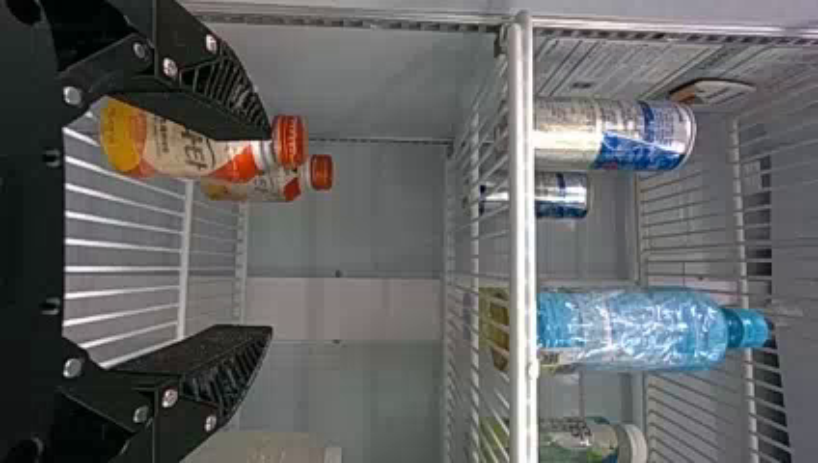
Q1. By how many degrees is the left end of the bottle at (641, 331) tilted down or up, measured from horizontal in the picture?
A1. down by 2°

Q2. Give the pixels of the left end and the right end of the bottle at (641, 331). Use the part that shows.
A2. (538, 334) and (768, 327)

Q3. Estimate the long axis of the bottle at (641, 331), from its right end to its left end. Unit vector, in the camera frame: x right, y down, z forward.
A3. (-1.00, 0.01, -0.05)

